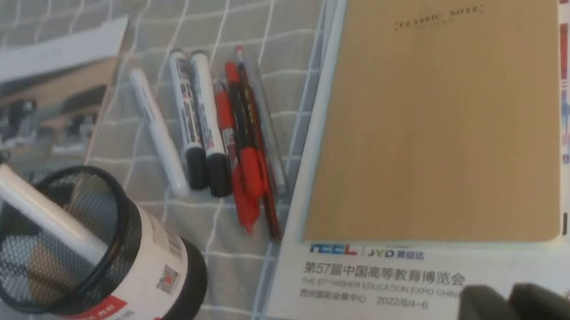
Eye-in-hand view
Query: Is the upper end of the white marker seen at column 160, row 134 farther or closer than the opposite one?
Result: farther
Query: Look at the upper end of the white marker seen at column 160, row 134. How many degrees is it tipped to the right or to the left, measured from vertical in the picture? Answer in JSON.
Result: {"direction": "left", "degrees": 22}
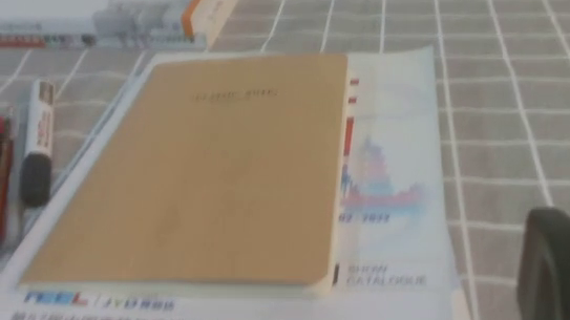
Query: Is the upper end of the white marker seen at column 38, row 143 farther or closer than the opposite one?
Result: farther
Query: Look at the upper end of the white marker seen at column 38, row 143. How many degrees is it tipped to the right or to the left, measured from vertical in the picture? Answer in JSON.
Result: {"direction": "right", "degrees": 4}
